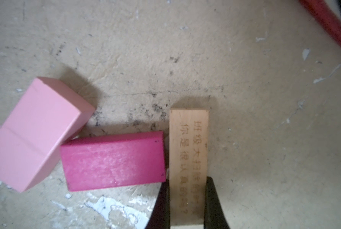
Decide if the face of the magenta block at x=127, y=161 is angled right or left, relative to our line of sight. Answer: Left
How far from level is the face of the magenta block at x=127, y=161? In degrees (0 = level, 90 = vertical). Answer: 3°
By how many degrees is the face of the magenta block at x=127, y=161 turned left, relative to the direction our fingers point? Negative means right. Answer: -1
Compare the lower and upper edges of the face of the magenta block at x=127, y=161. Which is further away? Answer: Lower
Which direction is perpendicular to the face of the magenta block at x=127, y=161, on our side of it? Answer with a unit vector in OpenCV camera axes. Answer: (-0.07, 0.12, -0.99)
